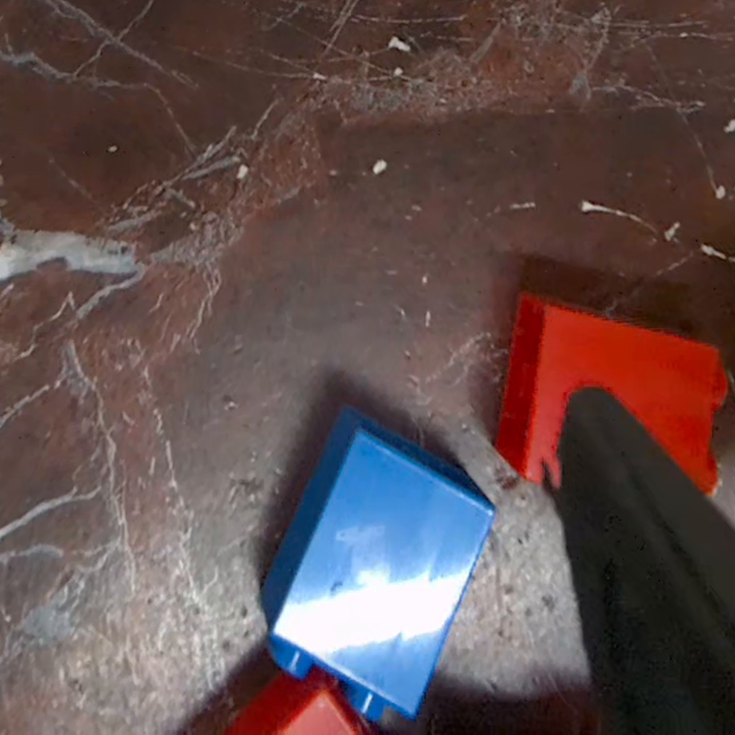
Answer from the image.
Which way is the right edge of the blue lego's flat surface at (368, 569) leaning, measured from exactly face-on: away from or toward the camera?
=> away
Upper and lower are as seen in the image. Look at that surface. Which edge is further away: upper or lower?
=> lower
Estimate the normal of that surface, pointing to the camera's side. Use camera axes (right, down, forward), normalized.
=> [0.22, 0.24, -0.95]
